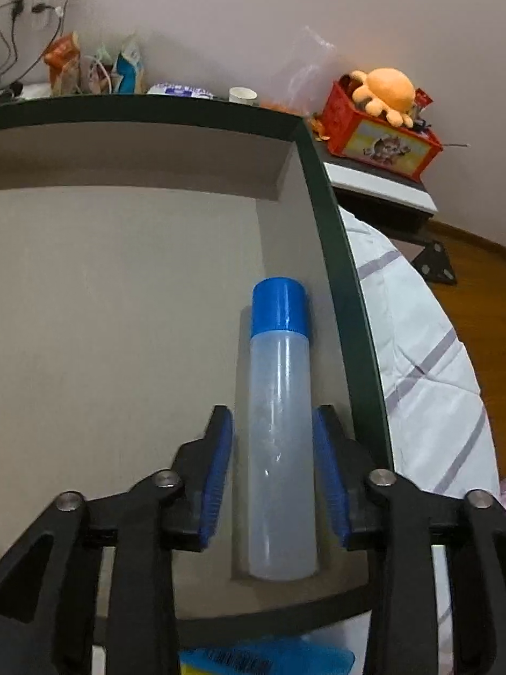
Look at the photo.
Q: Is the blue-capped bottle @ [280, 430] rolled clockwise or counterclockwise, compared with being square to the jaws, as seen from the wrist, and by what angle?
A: CW by 1°
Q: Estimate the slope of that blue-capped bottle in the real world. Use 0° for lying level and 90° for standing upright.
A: 0°
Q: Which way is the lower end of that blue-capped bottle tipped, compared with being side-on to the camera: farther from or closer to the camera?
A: closer
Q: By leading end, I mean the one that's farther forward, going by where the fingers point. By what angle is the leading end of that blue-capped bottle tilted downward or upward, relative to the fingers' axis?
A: up by 48°
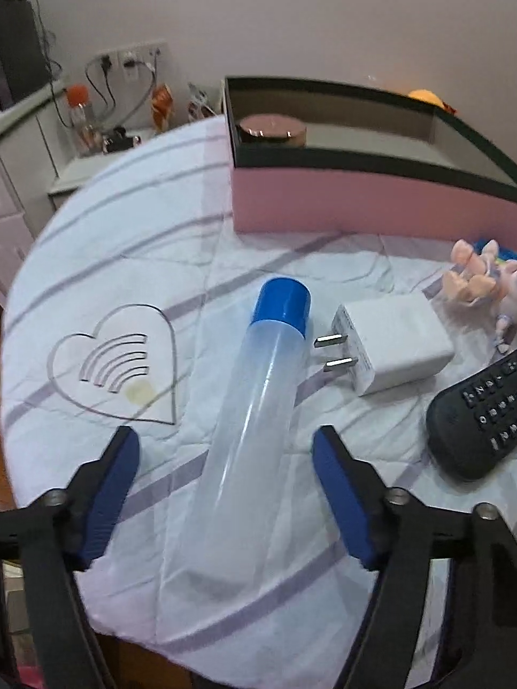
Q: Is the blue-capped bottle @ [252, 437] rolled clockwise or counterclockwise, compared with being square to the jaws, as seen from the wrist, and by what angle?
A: CW by 16°
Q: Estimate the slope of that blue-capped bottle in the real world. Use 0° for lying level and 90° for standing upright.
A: 11°
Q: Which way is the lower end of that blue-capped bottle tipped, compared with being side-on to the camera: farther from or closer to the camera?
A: closer
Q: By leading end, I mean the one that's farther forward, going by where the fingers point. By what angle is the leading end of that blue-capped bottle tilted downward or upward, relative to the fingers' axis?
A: up by 53°
